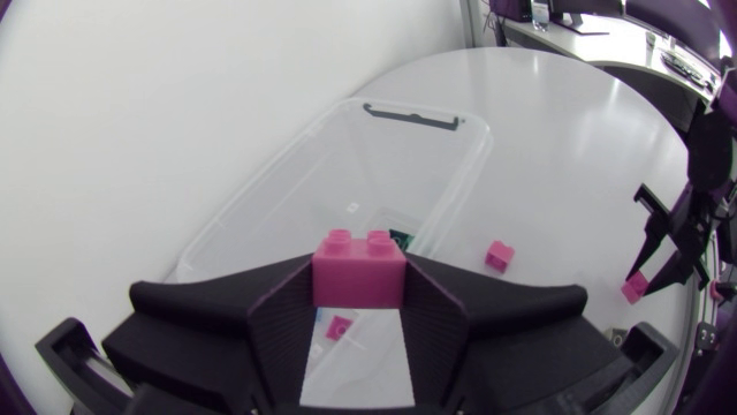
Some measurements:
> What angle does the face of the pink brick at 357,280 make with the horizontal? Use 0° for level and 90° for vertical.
47 degrees
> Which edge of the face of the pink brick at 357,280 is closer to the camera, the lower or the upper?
the upper edge
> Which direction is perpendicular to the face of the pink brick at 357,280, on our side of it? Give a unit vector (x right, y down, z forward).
(0.02, 0.10, -1.00)
